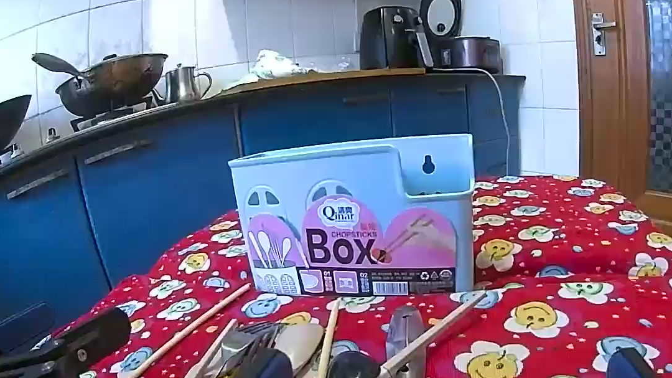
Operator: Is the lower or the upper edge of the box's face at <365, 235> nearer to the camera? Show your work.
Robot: Normal (right, down, forward): x=-0.30, y=0.21, z=-0.93
Result: upper
